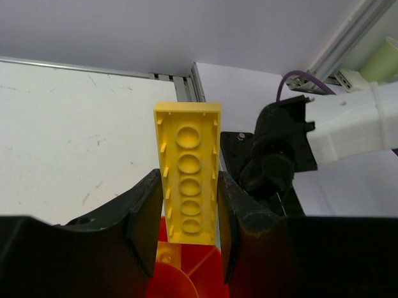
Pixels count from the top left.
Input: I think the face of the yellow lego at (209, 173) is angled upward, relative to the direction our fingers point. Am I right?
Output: Yes.
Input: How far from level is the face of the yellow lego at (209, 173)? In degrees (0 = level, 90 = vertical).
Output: 64°.
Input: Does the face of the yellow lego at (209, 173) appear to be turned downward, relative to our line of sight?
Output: Yes.
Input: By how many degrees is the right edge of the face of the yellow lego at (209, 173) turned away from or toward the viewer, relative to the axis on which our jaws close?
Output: 0°.
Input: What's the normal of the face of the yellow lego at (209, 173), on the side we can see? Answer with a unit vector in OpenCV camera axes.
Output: [-0.01, 0.44, -0.90]
